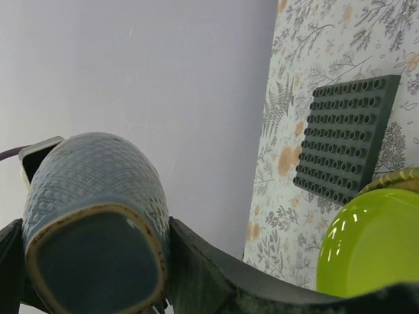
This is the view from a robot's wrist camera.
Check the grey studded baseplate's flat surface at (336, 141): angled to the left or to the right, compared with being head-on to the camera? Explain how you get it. Normal (right, down, forward): (-0.97, -0.13, -0.21)
Result: to the left
